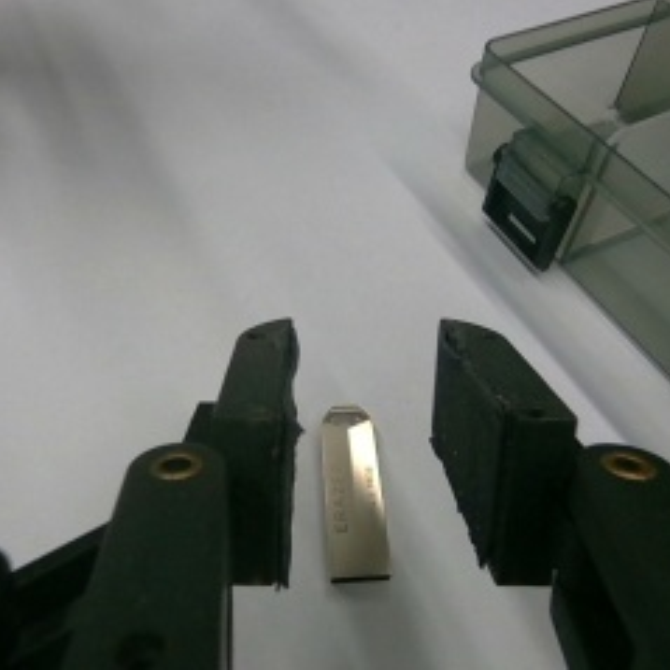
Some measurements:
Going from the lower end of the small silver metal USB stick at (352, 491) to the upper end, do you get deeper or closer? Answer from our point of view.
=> Deeper
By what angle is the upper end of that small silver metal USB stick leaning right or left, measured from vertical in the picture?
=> Left by 5°
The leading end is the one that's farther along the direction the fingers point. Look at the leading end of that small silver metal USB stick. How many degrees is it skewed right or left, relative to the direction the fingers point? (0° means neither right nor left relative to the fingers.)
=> Left by 3°
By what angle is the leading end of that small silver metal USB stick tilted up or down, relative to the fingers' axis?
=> Up by 34°
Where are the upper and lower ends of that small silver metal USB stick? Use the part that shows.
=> (345, 406) and (360, 581)
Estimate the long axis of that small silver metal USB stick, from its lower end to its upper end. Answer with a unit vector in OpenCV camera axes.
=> [-0.06, -0.79, 0.60]
